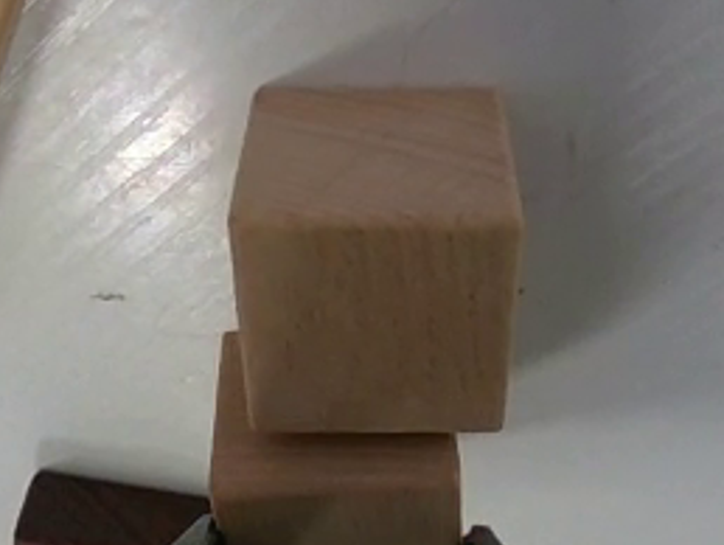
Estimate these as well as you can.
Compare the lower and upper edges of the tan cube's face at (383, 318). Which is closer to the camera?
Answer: Upper
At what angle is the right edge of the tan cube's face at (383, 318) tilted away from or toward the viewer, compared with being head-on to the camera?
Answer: 0 degrees
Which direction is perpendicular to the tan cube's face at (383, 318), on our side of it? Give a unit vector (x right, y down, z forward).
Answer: (-0.02, 0.54, -0.84)
